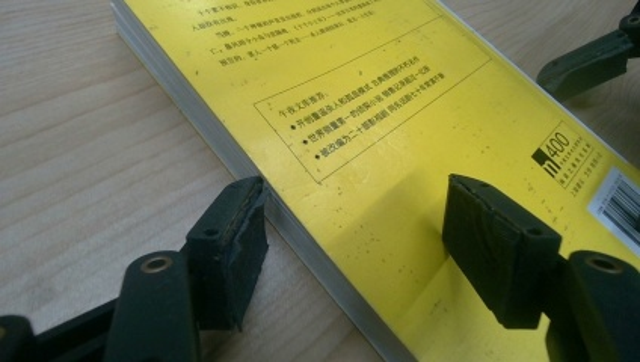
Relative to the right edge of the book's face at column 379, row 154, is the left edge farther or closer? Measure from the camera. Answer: closer
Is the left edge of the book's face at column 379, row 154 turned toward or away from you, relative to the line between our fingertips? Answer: toward me
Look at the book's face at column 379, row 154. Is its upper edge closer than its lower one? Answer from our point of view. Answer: no
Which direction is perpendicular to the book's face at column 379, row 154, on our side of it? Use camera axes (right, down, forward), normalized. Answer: x=0.27, y=-0.44, z=-0.86
